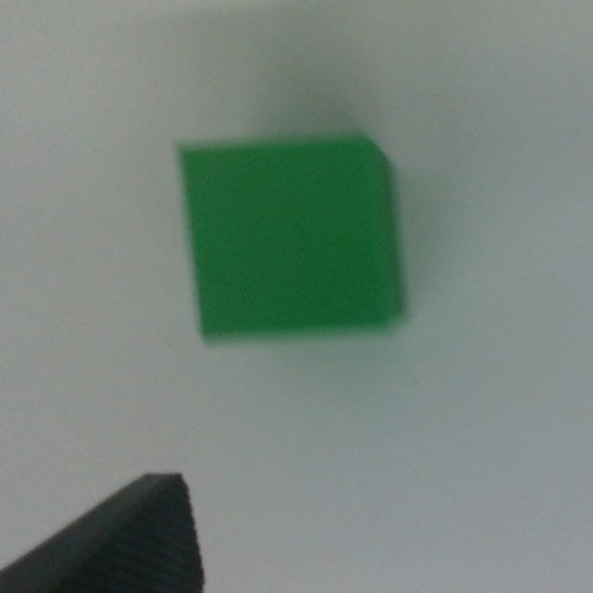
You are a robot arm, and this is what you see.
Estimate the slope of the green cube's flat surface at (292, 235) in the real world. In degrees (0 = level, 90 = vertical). 1 degree.
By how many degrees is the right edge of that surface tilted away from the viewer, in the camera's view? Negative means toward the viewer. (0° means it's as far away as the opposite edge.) -12
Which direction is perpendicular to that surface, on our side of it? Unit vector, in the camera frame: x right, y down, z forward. [-0.20, 0.05, -0.98]
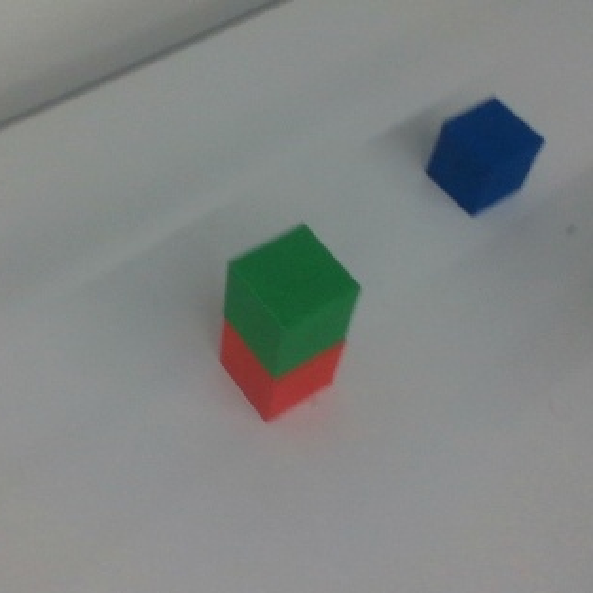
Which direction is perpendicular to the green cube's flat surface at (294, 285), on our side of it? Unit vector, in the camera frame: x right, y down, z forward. [0.11, -0.51, -0.86]
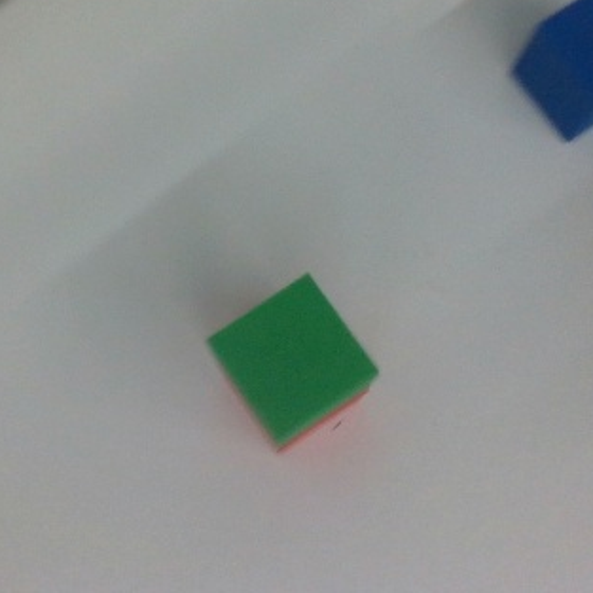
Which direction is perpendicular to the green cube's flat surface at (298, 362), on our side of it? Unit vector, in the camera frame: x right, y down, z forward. [-0.02, -0.13, -0.99]
